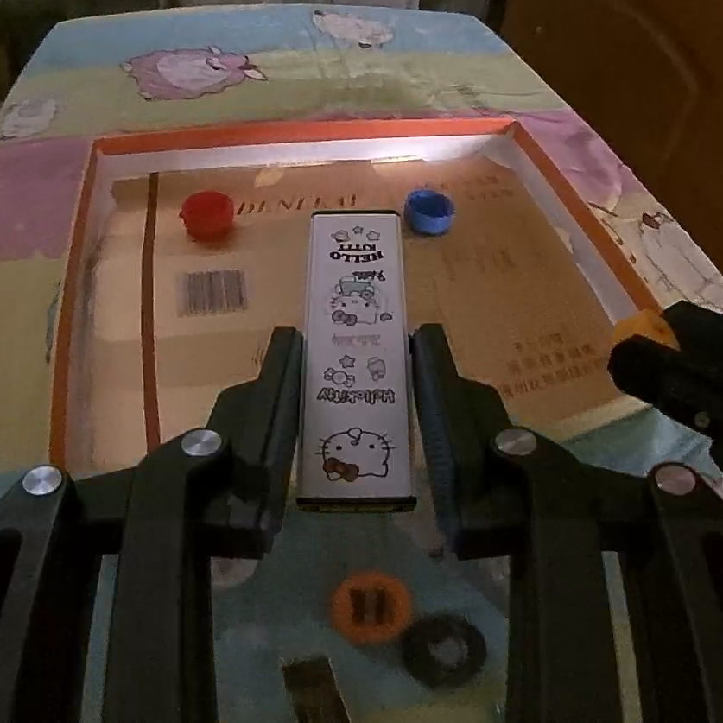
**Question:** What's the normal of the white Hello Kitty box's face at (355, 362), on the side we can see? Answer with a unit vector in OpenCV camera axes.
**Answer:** x=0.06, y=-0.31, z=-0.95

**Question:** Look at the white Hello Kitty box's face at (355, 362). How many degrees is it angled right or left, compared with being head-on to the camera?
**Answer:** right by 3°

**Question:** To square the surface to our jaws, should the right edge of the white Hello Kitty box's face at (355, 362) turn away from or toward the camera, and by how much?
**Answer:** turn it toward the camera by 3°

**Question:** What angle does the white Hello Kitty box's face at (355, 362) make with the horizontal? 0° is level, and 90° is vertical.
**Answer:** 14°

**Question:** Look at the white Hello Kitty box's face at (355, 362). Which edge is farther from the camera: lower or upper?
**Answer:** upper

